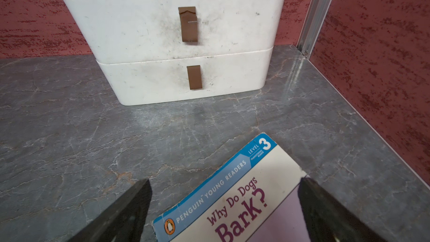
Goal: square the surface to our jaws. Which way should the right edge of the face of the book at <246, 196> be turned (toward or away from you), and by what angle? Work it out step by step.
Normal (right, down, forward): (-0.14, -0.52, -0.84)
Line between the fingertips: (1.00, 0.01, -0.05)
Result: turn it 6 deg away from me
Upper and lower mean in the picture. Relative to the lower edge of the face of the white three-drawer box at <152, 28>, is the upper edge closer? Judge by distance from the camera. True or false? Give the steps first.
Normal (right, down, forward): (0.15, 0.75, -0.64)
Result: true
